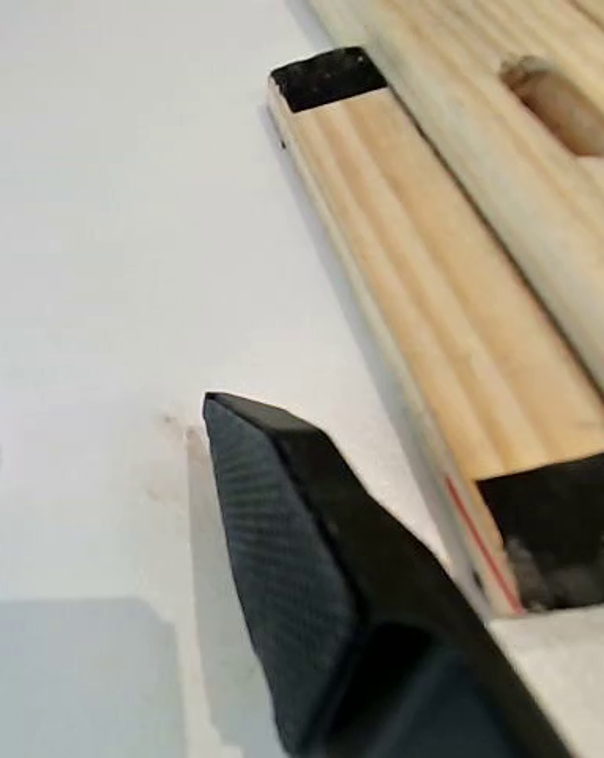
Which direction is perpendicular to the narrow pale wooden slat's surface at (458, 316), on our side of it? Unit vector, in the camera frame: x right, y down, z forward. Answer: [0.05, -0.47, -0.88]
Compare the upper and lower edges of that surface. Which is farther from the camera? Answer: the upper edge
